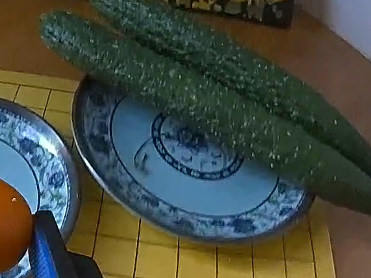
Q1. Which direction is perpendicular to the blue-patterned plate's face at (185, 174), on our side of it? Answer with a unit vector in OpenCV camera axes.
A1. (0.28, -0.69, -0.67)

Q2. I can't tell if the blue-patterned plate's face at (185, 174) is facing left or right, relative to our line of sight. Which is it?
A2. Right

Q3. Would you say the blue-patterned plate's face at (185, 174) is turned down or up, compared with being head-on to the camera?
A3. Up

